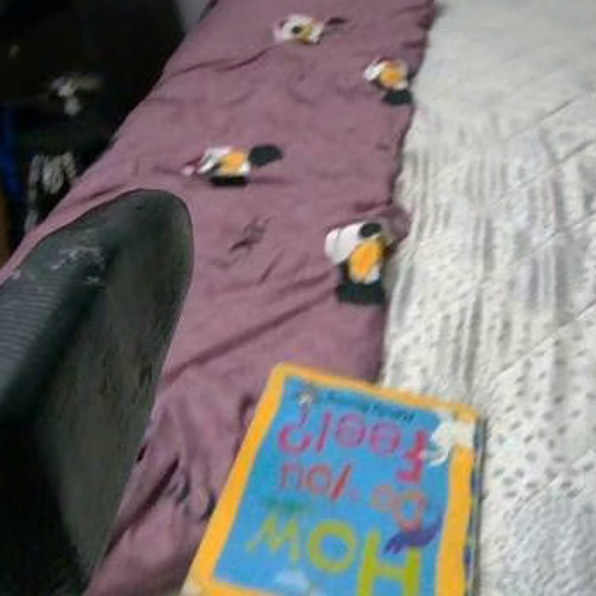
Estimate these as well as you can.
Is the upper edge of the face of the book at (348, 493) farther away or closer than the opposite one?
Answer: Farther away
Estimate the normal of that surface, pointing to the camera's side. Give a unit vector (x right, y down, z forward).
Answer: x=0.05, y=-0.73, z=-0.68
